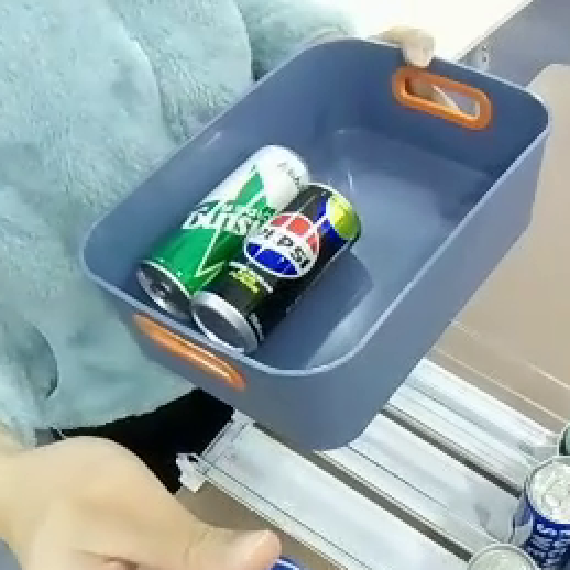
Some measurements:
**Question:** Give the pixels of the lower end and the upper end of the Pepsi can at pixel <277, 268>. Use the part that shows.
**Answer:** <210, 339> and <346, 198>

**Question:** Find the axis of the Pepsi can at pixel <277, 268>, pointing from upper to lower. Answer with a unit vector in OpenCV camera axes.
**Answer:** x=-0.63, y=0.67, z=-0.40

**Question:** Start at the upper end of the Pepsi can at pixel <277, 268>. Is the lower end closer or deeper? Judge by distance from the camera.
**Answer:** closer

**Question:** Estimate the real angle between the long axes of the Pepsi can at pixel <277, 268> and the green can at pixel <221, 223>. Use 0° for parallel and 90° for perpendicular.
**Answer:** 3 deg

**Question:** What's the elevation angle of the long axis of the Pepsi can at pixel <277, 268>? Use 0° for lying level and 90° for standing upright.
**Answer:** 1 deg

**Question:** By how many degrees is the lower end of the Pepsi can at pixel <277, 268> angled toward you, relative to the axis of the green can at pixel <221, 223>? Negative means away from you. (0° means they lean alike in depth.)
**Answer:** -3

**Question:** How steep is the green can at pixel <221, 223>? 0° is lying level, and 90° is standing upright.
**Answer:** 0 deg

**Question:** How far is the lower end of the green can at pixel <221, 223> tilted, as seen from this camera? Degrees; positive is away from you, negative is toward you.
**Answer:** -27

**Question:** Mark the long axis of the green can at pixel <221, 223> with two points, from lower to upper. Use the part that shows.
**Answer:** <150, 297> and <294, 151>

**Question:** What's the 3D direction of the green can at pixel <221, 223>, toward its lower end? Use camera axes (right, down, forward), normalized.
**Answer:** x=-0.59, y=0.67, z=-0.44

